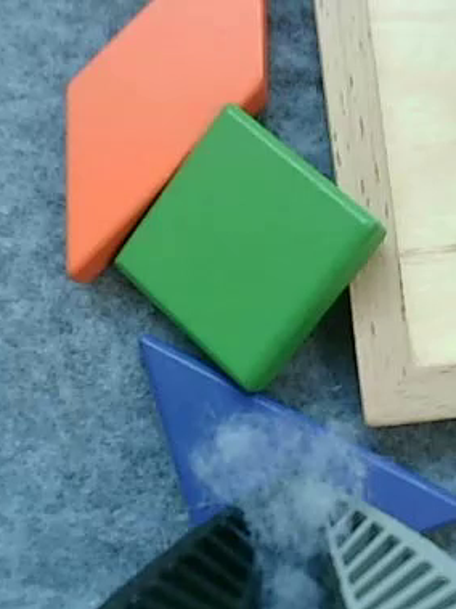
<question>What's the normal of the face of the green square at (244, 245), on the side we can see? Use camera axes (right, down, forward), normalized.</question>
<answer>(-0.45, -0.18, -0.88)</answer>
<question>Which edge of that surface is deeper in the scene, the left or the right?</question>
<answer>the left edge</answer>
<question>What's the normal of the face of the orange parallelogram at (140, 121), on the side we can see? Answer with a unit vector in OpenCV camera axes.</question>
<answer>(-0.25, -0.17, -0.95)</answer>
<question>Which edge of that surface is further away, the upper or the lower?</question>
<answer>the upper edge</answer>
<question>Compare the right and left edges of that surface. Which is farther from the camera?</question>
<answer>the left edge</answer>
